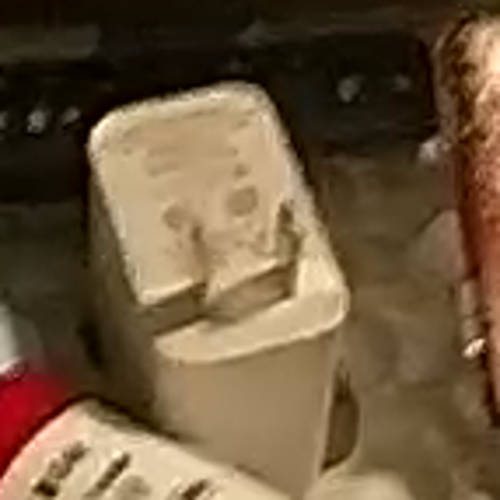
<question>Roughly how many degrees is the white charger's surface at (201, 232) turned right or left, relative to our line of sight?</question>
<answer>Right by 1 deg.</answer>
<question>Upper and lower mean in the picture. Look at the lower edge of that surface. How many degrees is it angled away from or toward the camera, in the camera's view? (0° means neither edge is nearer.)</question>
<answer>Toward the camera by 37 deg.</answer>
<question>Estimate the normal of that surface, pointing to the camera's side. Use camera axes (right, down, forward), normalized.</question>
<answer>x=0.03, y=-0.60, z=-0.80</answer>
